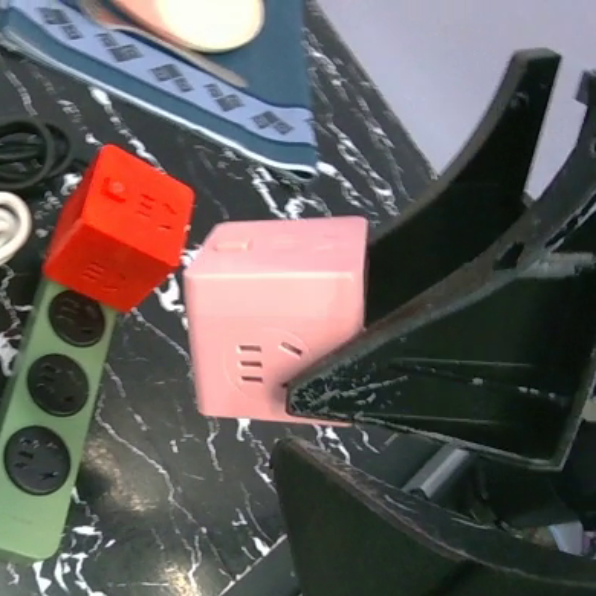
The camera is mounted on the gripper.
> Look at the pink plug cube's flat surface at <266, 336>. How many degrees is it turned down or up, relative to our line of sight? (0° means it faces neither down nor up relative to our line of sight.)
Down by 26°.
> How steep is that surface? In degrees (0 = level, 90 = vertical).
70°.
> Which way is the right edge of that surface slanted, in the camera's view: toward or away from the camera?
Toward.
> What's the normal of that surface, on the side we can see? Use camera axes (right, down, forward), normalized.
x=-0.09, y=0.38, z=-0.92
